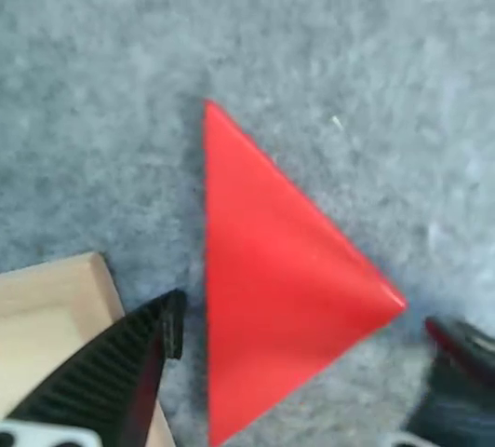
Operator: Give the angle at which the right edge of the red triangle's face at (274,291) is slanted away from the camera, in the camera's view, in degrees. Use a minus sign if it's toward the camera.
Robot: -1
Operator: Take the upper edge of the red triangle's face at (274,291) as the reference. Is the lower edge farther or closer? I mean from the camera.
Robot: farther
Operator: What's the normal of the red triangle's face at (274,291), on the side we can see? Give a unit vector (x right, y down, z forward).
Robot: (-0.07, 0.30, -0.95)
